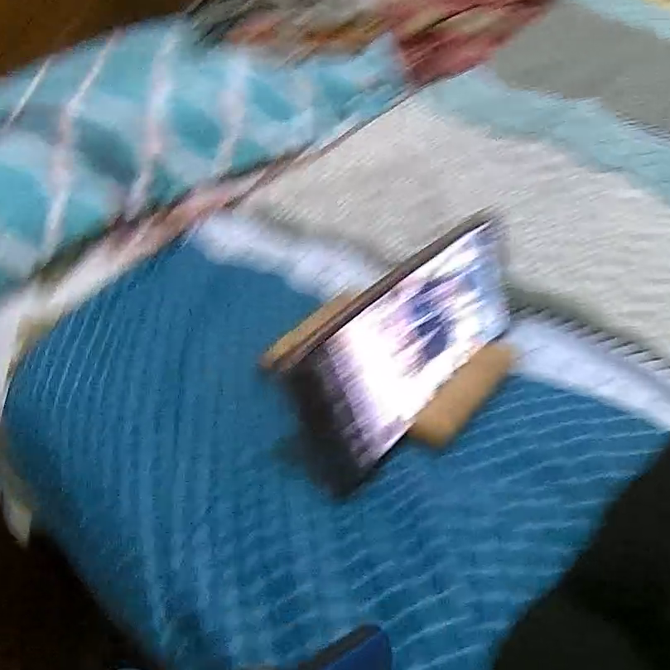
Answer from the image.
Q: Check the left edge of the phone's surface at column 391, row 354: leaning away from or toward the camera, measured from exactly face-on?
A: Toward
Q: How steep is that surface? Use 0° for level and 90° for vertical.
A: 68 degrees
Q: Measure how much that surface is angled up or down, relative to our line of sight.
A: Down by 8 degrees
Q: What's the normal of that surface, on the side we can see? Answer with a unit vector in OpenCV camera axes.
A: x=0.65, y=0.07, z=-0.76
